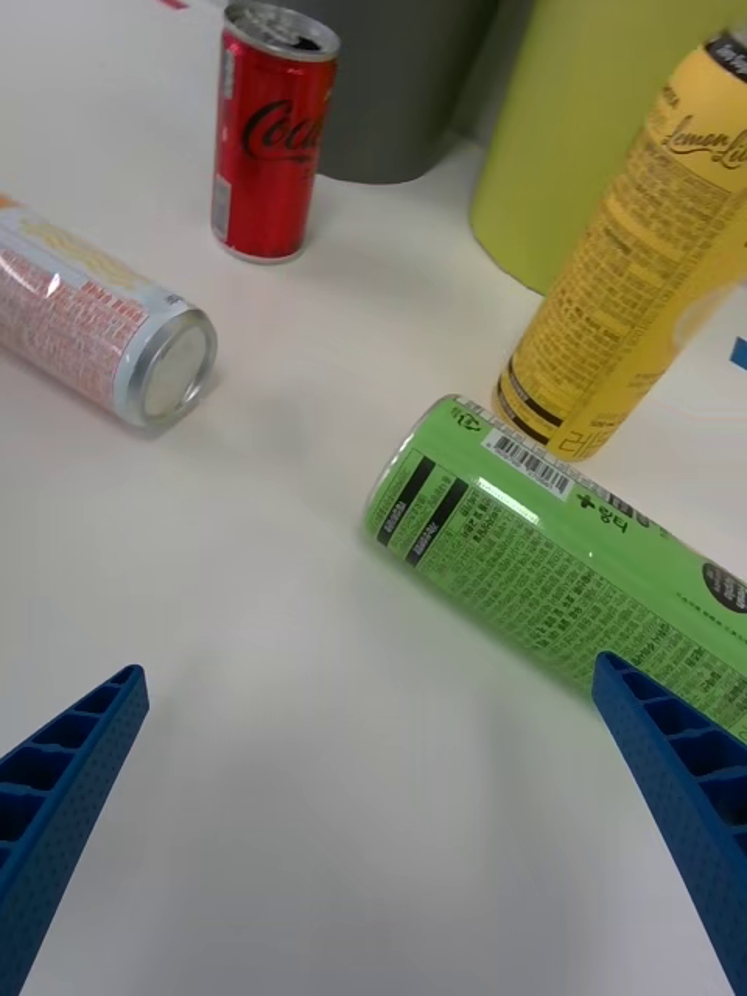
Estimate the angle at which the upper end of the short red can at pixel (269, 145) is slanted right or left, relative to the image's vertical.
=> Right by 5 degrees.
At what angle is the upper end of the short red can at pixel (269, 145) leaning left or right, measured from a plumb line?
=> Left by 2 degrees.
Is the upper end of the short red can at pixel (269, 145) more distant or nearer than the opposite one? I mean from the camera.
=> Nearer.
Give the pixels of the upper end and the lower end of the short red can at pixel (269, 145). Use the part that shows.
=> (282, 8) and (259, 261)
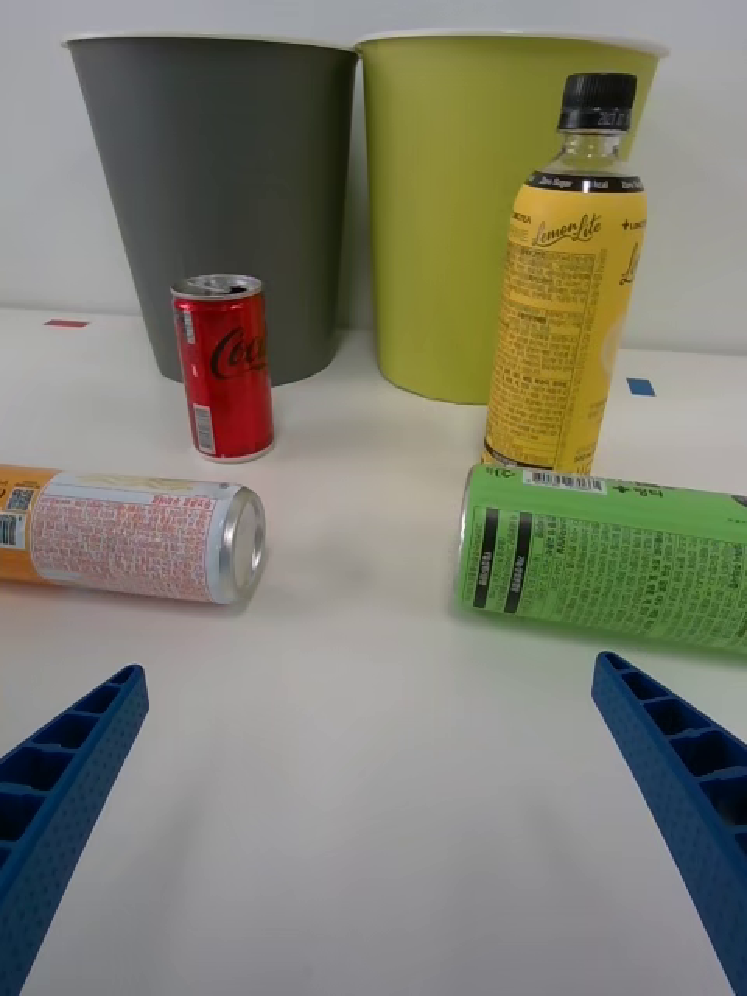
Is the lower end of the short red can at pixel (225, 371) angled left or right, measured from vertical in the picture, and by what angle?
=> Right by 7 degrees.
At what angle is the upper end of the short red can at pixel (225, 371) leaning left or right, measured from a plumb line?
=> Left by 1 degree.
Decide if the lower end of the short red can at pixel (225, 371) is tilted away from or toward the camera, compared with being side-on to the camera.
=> Away.
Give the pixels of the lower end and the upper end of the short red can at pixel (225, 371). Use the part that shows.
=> (237, 461) and (213, 274)
